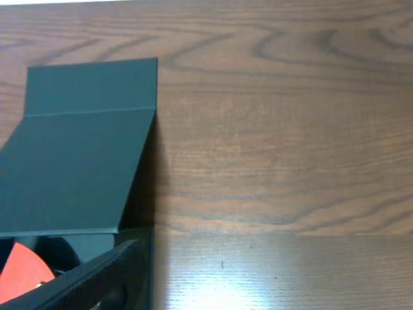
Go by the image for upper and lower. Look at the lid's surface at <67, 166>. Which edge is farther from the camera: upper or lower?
the upper edge
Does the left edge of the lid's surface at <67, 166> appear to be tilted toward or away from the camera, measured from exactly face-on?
away from the camera
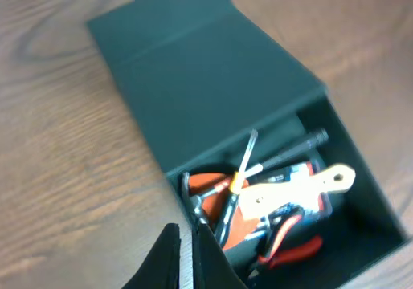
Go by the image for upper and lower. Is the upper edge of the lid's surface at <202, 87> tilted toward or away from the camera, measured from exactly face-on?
away from the camera
